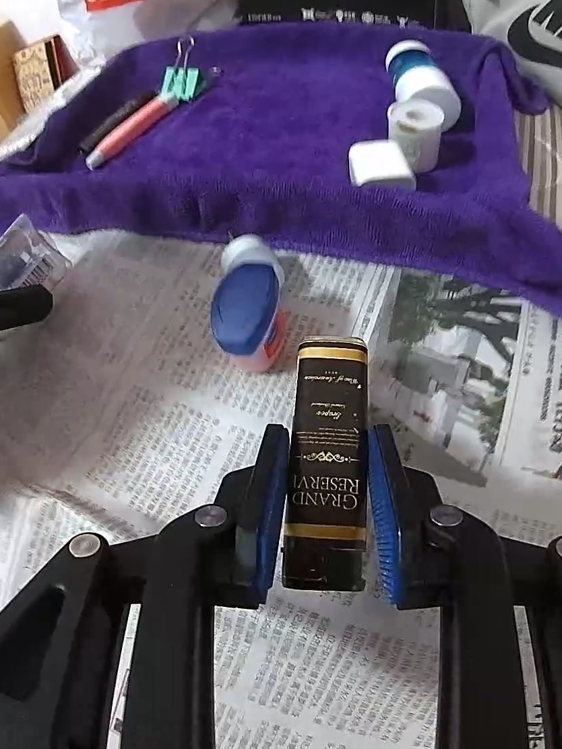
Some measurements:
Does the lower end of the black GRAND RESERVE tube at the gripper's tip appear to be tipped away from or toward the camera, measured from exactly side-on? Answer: toward the camera
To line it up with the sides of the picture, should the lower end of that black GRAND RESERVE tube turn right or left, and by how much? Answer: turn it right by 2 deg
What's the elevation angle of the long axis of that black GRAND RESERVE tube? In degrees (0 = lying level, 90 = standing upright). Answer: 7 deg
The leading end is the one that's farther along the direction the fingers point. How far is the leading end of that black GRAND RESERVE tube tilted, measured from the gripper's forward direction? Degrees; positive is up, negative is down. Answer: 38
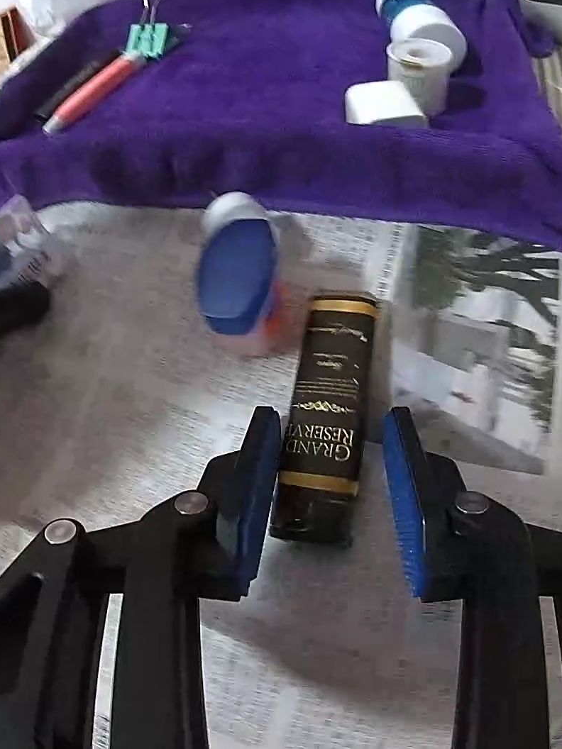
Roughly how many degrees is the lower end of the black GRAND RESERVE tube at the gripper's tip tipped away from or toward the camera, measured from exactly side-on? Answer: toward the camera by 21 deg
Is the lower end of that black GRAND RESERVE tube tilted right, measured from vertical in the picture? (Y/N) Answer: N
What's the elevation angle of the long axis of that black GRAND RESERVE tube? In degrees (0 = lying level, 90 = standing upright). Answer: 3 deg
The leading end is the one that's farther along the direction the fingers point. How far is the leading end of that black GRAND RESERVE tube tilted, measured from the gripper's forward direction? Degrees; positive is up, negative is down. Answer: 42
